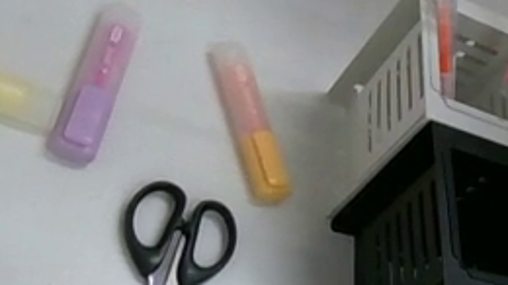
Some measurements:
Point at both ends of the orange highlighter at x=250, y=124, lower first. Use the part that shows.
x=276, y=202 and x=222, y=42

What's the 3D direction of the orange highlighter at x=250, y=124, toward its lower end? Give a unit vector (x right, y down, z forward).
(0.26, 0.83, -0.50)

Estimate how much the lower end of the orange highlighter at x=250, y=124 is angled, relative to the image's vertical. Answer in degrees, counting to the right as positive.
18

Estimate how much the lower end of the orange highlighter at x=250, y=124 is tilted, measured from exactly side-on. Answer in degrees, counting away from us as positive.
-32

